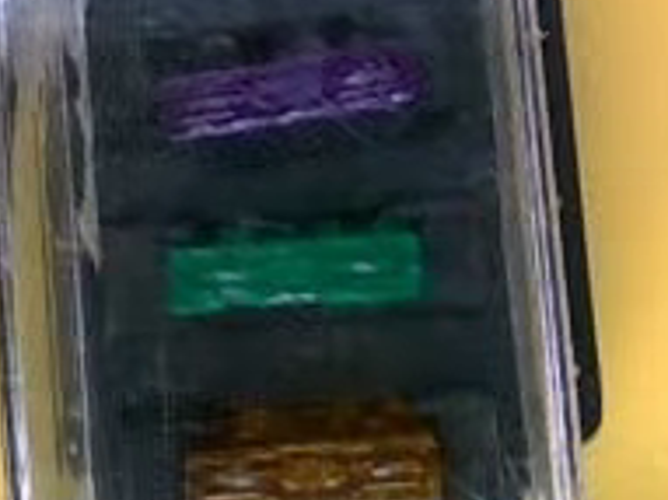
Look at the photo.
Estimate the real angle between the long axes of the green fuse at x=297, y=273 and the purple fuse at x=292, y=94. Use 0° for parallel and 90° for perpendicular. 5 degrees
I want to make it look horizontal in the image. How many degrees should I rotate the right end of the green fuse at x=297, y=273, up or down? turn it 4 degrees down
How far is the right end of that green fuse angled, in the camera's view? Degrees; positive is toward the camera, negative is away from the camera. 6
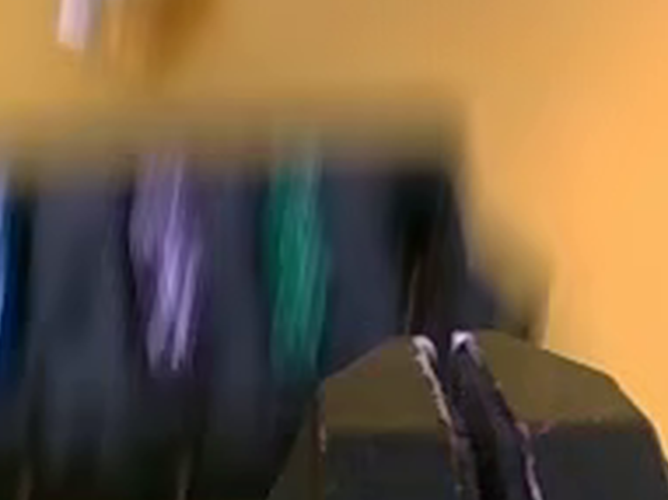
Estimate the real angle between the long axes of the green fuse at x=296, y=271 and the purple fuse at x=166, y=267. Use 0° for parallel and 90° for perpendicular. 3 degrees
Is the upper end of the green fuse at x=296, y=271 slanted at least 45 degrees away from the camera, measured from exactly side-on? no
